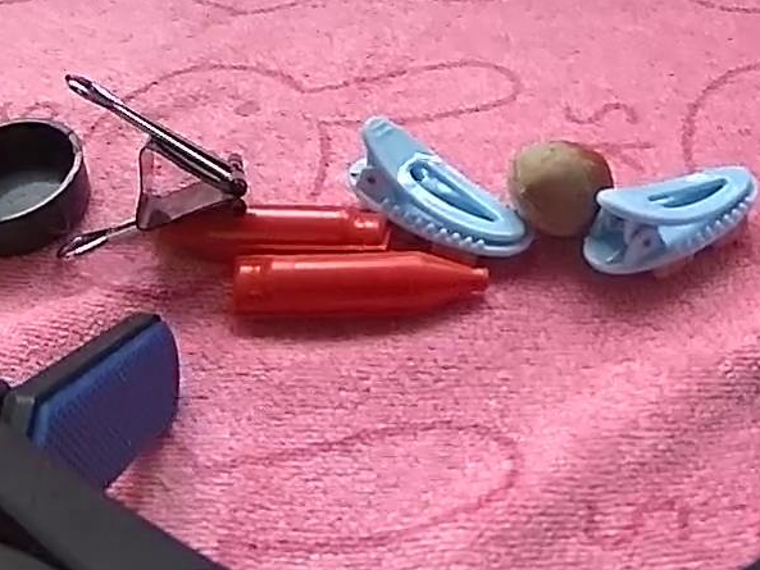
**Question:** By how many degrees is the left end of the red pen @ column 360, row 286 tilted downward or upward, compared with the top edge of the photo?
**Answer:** 2 degrees downward

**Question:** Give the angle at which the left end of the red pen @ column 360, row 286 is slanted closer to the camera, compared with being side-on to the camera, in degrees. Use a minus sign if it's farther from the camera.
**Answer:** -3

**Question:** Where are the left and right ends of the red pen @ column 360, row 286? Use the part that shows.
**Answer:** column 232, row 289 and column 489, row 281

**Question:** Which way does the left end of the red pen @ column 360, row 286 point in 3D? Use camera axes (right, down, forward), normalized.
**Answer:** (-1.00, 0.04, 0.03)

